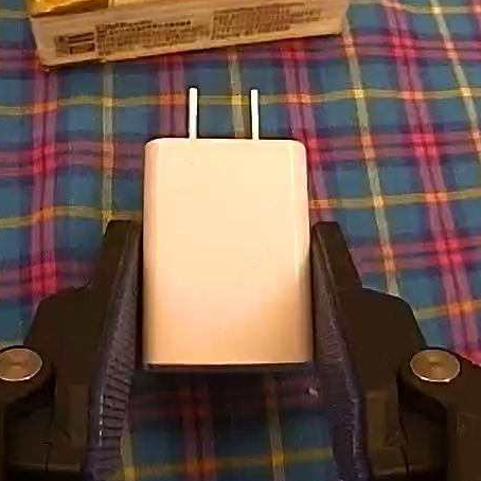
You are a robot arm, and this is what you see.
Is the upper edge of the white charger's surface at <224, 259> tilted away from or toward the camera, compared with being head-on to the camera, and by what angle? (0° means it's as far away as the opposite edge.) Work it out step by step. Normal (right, down, forward): x=0.09, y=-0.17, z=-0.98
Result: 8° away.
